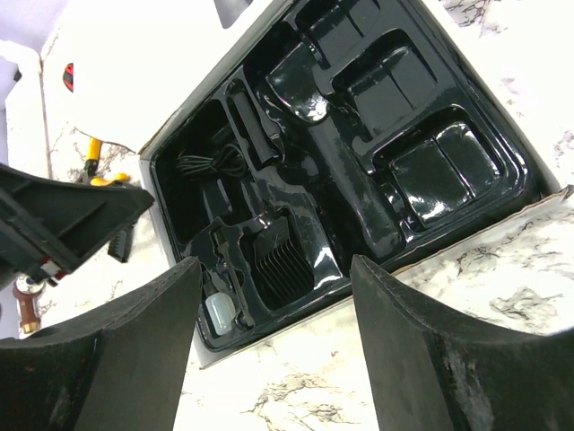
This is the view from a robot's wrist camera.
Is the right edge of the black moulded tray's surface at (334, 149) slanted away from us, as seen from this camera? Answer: no
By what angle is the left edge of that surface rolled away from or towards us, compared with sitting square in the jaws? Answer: 37° away
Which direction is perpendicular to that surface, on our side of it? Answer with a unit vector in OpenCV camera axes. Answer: (-0.61, -0.03, -0.79)
